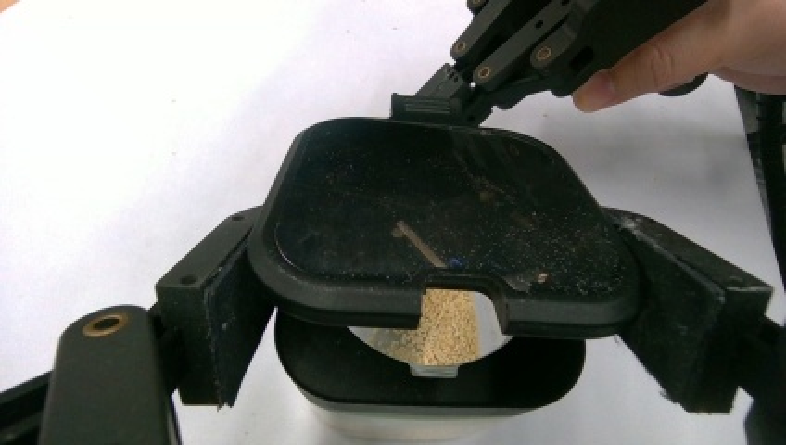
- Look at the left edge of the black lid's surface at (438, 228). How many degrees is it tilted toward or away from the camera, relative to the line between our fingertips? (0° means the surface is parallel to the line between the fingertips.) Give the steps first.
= Normal (right, down, forward): [0.09, -0.69, -0.72]
Line between the fingertips: [1.00, 0.00, 0.00]
Result: toward the camera by 5 deg
